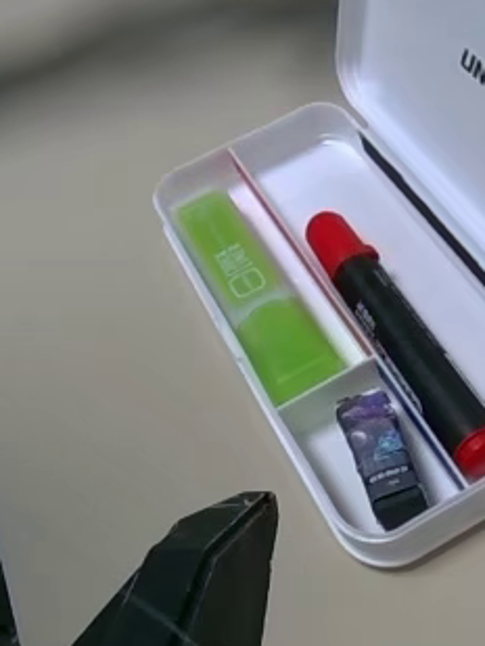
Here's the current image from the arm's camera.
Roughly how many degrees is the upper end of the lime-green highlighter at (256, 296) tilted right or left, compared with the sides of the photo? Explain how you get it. Ends: upper (198, 196); lower (310, 389)
Result: Left by 30°
